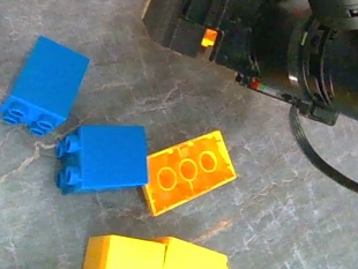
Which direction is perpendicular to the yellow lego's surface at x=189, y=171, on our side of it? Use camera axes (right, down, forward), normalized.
x=0.51, y=-0.20, z=-0.84
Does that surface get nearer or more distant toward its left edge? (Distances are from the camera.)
nearer
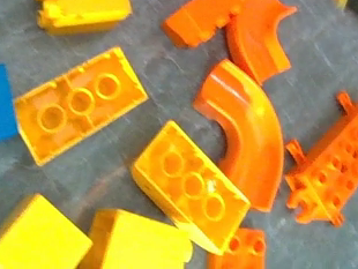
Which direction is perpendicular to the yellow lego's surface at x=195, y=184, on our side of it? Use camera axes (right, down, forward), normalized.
x=0.43, y=-0.12, z=-0.90
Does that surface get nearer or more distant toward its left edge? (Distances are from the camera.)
nearer
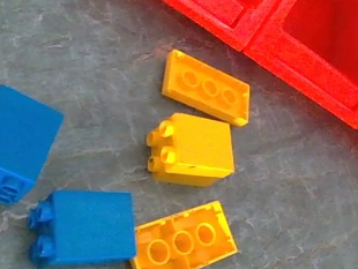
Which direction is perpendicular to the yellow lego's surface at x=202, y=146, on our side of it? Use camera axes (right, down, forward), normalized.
x=0.50, y=-0.35, z=-0.79
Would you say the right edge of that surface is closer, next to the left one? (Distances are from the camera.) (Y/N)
N
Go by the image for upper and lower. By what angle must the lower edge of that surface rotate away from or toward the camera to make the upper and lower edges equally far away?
turn it away from the camera by 23°
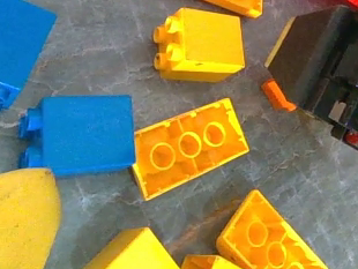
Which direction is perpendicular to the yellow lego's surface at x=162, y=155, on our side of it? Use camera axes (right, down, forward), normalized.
x=0.46, y=-0.17, z=-0.87
